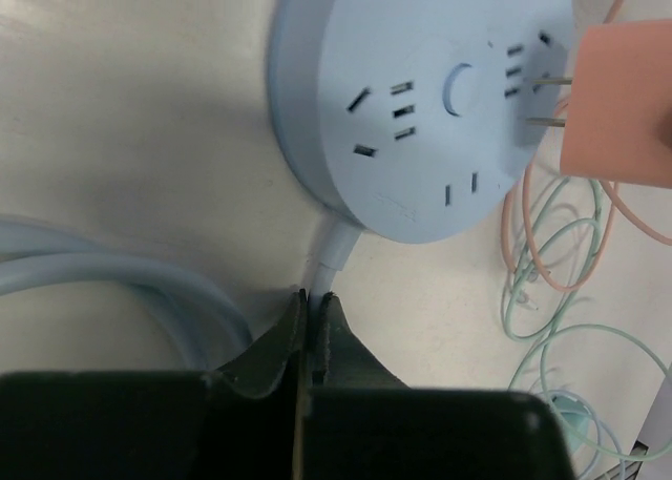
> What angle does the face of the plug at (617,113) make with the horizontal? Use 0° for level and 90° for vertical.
80 degrees
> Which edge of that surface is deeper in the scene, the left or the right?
the left edge
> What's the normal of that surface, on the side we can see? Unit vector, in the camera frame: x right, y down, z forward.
x=-0.70, y=0.27, z=-0.66
